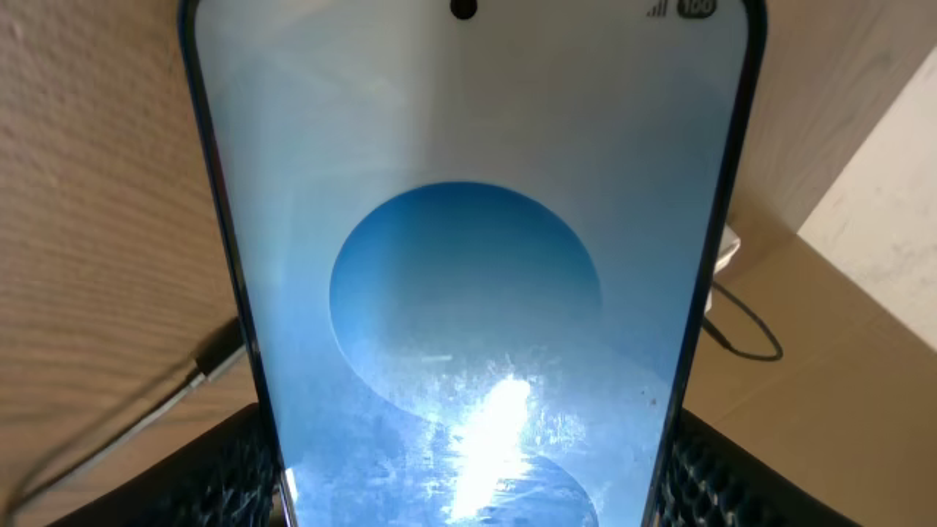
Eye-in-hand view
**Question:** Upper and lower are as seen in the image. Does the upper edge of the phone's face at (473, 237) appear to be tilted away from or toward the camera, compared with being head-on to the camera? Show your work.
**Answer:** Normal (right, down, forward): x=-0.06, y=0.36, z=-0.93
Result: Toward

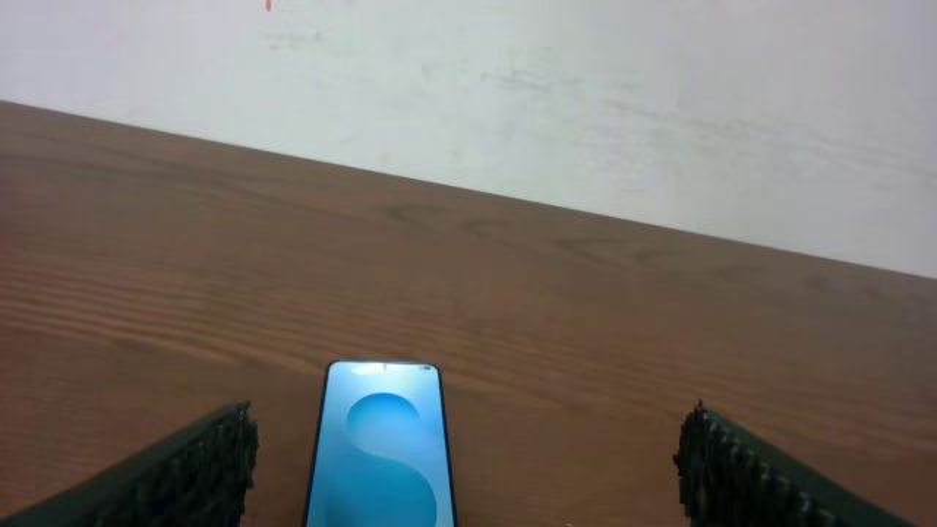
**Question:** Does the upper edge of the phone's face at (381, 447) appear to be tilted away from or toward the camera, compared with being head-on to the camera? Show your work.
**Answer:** Normal (right, down, forward): x=0.20, y=-0.83, z=-0.53
Result: Away

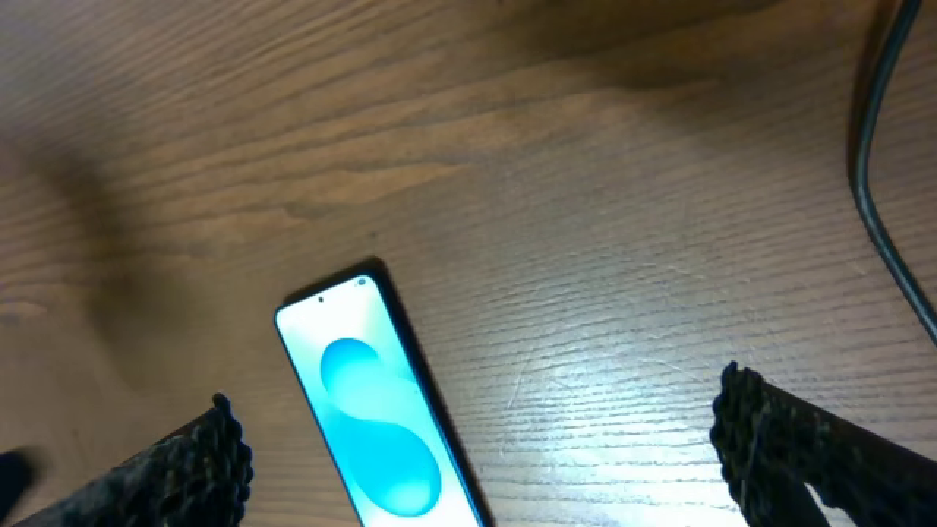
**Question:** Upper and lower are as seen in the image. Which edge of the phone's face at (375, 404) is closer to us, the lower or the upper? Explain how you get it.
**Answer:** Normal (right, down, forward): x=-0.36, y=0.17, z=-0.92
Result: Upper

